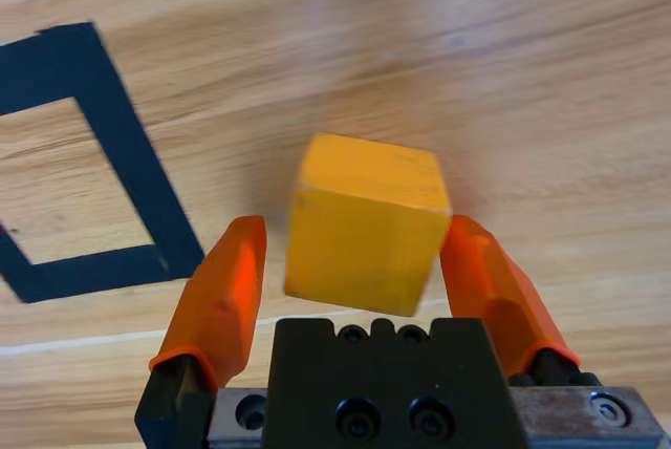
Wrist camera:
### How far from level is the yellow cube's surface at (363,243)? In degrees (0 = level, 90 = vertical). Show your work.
Normal (right, down, forward): (-0.09, 0.58, -0.81)
Up: (-0.08, 0.56, -0.82)
Result: 1°

